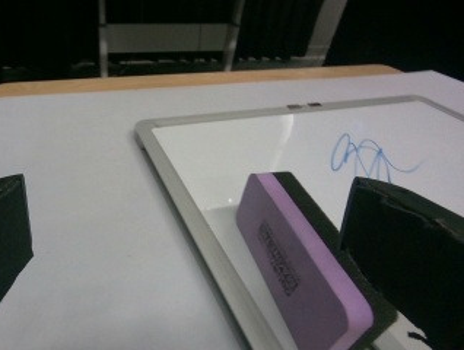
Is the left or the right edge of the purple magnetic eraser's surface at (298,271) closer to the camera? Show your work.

Normal (right, down, forward): x=-0.90, y=0.04, z=-0.43
Result: Right

